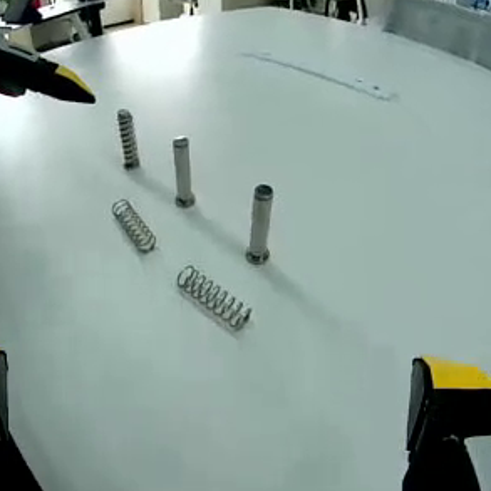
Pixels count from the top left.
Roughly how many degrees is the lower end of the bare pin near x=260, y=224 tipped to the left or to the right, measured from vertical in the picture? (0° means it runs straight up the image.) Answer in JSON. {"direction": "left", "degrees": 6}
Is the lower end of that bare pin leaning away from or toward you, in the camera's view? away
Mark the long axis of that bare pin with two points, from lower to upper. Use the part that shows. x=256, y=264 and x=264, y=184
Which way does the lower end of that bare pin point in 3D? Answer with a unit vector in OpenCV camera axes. [-0.05, 0.67, 0.74]
